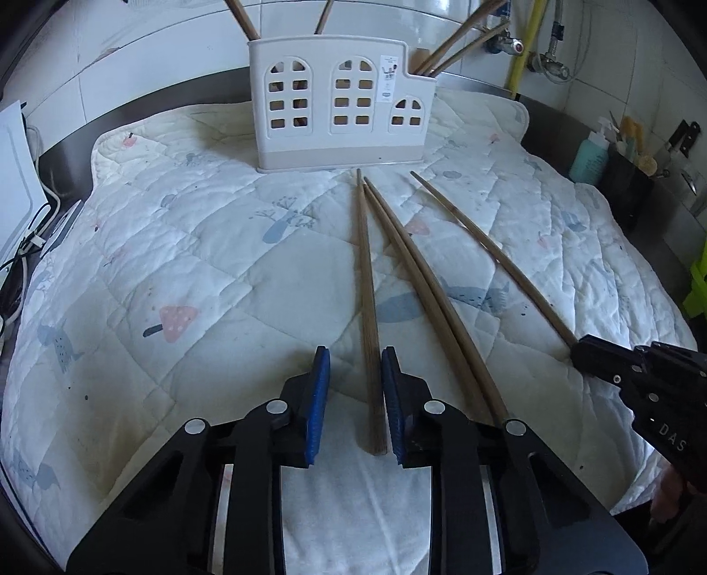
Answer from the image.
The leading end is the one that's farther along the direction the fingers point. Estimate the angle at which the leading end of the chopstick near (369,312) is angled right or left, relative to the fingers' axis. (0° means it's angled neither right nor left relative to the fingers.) 2° left
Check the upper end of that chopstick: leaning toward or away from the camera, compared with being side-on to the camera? away
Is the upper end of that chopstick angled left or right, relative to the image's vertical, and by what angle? 4° left
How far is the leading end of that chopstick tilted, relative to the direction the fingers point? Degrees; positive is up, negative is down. 35
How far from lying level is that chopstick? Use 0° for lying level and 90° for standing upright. 1°
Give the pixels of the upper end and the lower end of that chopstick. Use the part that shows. (358,169) and (377,454)
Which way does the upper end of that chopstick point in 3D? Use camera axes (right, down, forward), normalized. [-0.02, -0.77, 0.64]
